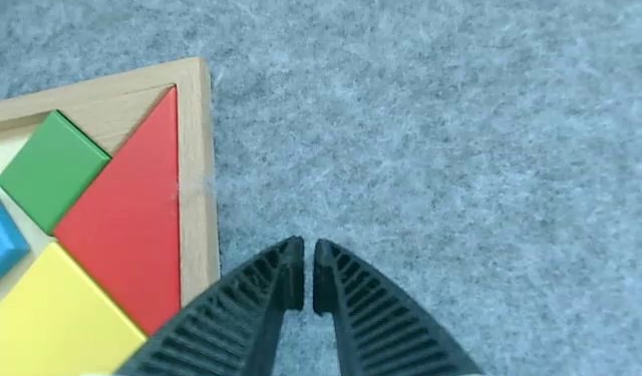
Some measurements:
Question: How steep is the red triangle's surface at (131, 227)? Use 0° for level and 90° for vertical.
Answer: 1 degree

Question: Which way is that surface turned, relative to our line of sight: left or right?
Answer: left

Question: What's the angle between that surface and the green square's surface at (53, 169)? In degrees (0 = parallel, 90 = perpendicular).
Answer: 1 degree

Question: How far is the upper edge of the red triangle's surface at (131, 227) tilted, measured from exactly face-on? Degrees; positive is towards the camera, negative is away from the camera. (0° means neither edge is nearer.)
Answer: -10

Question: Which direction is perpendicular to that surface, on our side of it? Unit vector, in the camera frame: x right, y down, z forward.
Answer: (-0.21, -0.21, -0.95)

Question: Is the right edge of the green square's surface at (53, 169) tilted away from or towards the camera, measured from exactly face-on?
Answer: towards

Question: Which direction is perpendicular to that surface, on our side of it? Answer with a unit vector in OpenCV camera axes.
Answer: (-0.21, -0.20, -0.96)

